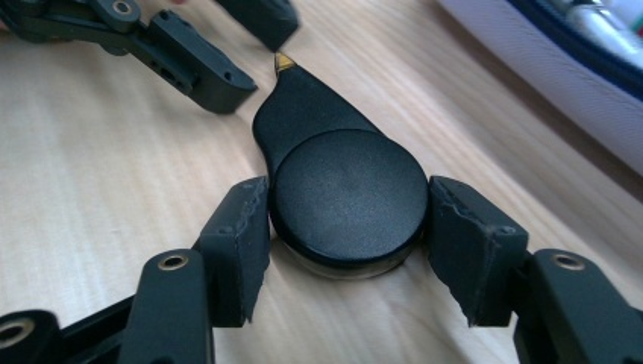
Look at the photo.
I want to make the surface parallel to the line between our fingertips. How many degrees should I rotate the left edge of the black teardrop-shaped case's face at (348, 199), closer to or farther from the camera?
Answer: turn it 3 degrees closer to the camera
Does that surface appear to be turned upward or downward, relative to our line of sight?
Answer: up
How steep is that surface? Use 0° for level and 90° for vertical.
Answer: 3 degrees
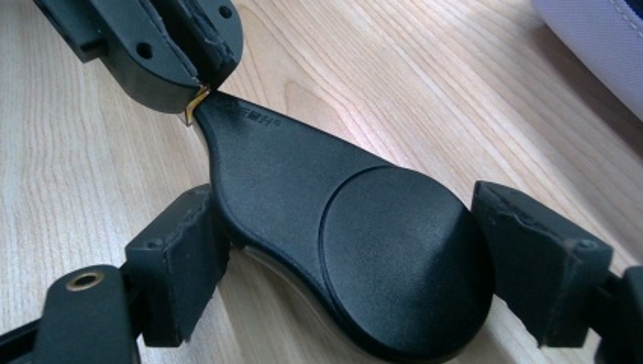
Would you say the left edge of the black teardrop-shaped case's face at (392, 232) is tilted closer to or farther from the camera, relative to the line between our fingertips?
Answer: closer
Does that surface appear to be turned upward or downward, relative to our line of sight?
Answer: up
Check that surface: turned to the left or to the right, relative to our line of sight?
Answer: right
